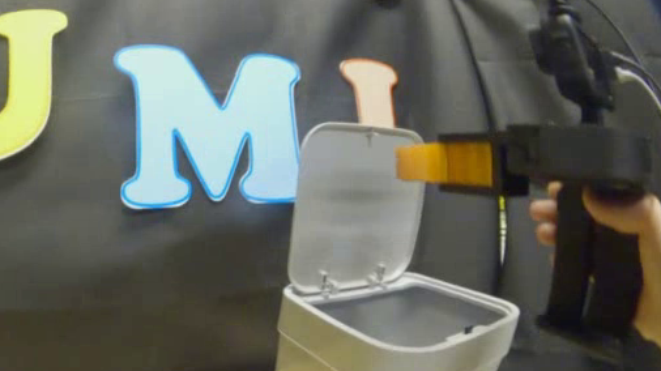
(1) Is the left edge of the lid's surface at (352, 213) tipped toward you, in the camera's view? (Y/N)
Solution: Y
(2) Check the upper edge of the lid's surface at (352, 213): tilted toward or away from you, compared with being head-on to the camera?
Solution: toward me
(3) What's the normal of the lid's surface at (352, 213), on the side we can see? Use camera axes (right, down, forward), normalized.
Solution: x=0.58, y=0.11, z=-0.81
